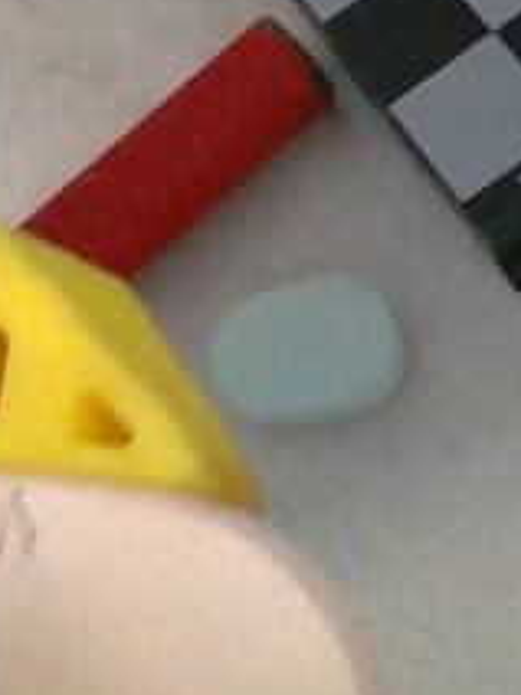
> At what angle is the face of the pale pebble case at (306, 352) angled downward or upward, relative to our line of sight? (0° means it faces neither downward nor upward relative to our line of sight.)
15° upward
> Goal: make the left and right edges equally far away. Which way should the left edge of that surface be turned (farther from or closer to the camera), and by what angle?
turn it 17° closer to the camera
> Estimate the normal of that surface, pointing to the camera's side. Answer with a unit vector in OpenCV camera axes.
(-0.32, -0.25, -0.92)
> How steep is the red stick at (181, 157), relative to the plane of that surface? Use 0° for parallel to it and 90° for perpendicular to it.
2°
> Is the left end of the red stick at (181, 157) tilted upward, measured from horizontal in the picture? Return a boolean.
false
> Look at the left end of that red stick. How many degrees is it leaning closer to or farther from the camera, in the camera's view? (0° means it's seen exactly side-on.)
2° farther from the camera
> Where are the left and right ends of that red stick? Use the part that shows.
(50, 259) and (311, 55)
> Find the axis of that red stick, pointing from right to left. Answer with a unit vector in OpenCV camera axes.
(-0.79, 0.61, 0.07)
